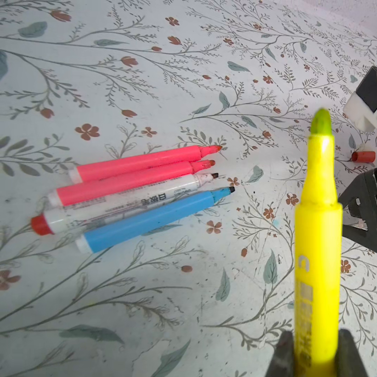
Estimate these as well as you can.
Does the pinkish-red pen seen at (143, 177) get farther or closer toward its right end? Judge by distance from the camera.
Farther
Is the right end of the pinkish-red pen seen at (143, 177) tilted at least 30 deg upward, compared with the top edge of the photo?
Nope
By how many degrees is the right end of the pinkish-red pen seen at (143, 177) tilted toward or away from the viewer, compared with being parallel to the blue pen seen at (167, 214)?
1 deg toward the viewer
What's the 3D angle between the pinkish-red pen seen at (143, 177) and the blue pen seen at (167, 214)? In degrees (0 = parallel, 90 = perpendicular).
2 deg
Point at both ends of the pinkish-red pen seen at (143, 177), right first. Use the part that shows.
(214, 161) and (48, 200)
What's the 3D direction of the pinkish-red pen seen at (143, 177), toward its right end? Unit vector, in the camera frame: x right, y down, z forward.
x=0.92, y=-0.30, z=0.26
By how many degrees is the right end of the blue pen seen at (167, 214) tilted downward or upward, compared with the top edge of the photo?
20 deg upward
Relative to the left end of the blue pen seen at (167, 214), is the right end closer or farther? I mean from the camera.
Farther
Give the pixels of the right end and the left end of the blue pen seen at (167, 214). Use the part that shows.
(234, 189) and (77, 247)
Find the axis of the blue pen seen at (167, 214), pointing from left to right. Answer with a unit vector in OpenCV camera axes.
x=0.90, y=-0.33, z=0.27
